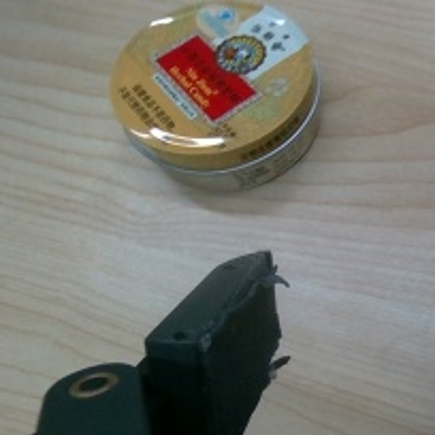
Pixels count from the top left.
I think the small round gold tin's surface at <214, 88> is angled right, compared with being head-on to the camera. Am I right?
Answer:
no
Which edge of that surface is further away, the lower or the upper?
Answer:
upper
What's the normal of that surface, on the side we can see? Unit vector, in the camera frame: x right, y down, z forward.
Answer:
[-0.32, -0.45, -0.83]
